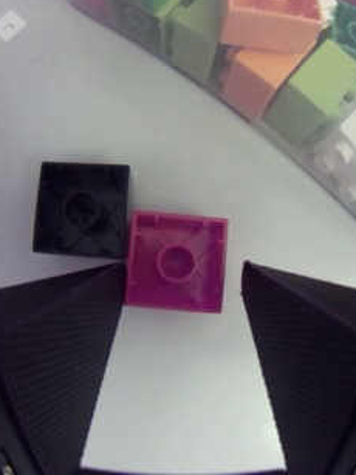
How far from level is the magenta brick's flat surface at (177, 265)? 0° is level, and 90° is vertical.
4°
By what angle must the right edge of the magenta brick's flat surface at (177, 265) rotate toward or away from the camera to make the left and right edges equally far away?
turn it 1° away from the camera
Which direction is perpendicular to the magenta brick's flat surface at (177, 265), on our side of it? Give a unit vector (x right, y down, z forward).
(-0.02, -0.07, -1.00)
